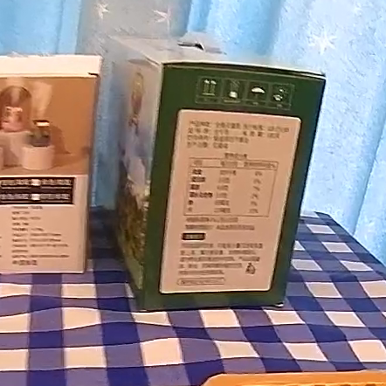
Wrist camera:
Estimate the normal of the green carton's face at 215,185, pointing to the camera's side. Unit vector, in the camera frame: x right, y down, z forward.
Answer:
[0.23, 0.31, -0.92]
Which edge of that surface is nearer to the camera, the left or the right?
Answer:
left
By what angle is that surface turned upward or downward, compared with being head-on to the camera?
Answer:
down by 18°
